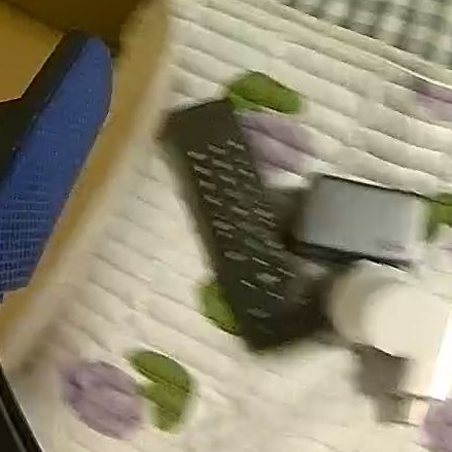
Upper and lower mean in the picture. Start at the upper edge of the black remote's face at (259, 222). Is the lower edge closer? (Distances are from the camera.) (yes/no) Yes
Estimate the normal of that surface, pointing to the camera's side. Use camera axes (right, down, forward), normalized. x=0.00, y=-0.21, z=-0.98
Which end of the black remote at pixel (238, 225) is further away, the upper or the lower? Upper
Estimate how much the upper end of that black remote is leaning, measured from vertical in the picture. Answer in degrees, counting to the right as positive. -21
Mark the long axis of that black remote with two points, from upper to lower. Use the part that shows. (196, 104) and (286, 343)
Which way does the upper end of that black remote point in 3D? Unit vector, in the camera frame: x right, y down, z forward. x=-0.31, y=-0.93, z=0.20
